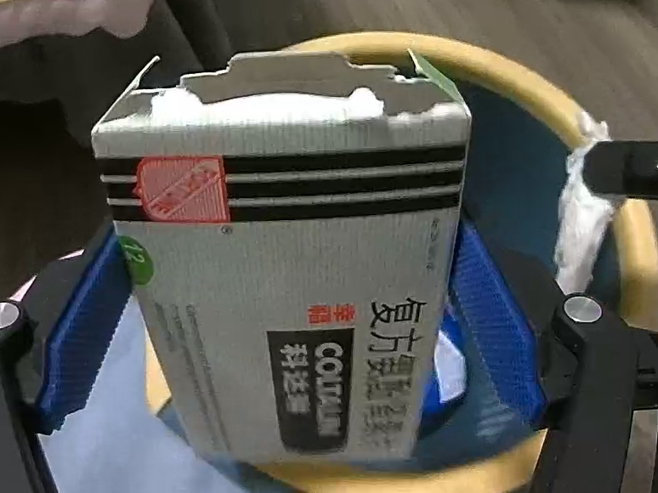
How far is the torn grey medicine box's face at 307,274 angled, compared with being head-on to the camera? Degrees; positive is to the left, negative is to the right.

-2

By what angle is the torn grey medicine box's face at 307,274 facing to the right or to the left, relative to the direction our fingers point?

0°

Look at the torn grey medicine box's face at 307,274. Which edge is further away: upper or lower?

Lower

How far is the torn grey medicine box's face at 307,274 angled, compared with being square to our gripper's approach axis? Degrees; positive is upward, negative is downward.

0

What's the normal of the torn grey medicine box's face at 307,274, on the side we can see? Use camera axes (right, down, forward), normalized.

[0.06, 0.56, -0.82]

